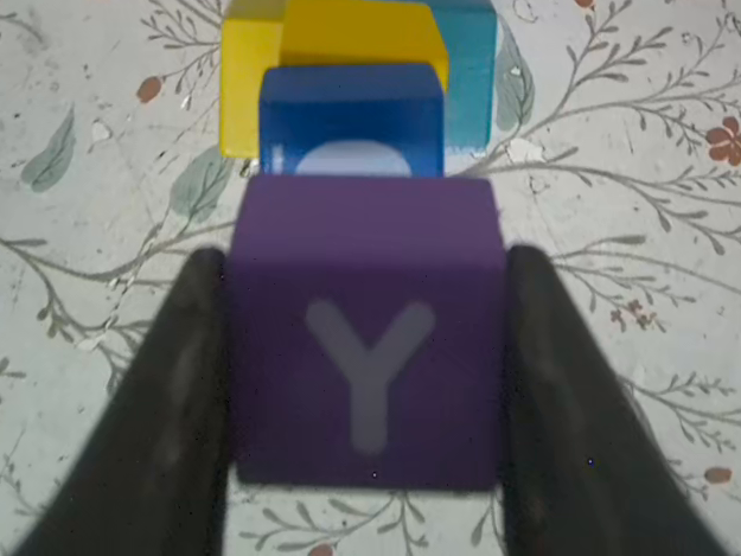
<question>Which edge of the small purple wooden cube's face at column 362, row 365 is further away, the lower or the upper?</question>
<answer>Lower</answer>
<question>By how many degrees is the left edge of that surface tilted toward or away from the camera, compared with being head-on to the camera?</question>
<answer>Away by 3°</answer>
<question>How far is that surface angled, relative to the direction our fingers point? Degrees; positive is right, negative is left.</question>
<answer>-2</answer>
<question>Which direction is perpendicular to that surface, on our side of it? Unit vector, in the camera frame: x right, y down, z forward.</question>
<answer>[-0.03, 0.61, -0.79]</answer>
